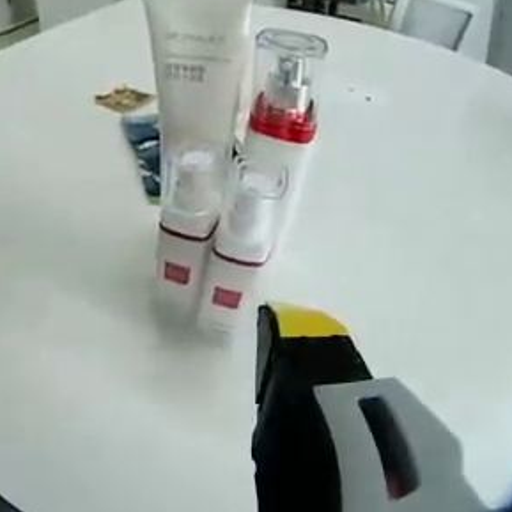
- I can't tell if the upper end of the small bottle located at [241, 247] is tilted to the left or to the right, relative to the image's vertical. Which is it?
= Right
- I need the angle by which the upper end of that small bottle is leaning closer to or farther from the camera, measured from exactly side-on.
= Closer by 42 degrees
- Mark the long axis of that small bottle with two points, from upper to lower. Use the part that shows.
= [264, 162] and [210, 330]
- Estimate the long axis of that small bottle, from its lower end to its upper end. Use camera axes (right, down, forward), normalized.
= x=0.25, y=-0.73, z=-0.64
